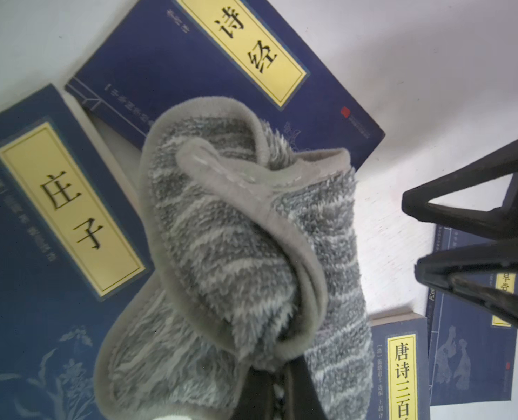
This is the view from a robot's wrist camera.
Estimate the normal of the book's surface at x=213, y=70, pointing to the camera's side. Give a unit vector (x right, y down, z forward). [0.12, 0.03, -0.99]
